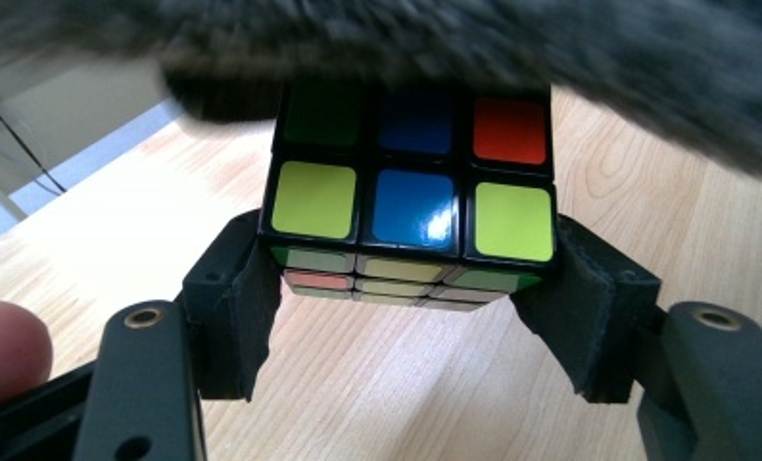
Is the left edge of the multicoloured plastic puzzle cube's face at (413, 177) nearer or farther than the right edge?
nearer
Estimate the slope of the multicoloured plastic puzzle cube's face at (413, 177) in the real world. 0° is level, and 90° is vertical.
36°
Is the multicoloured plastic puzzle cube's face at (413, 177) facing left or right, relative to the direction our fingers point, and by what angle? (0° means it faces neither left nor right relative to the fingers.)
1° right
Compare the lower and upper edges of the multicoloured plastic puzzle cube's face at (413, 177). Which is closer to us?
lower
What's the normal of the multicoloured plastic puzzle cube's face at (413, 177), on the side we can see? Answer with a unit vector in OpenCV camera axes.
x=0.07, y=-0.25, z=-0.97
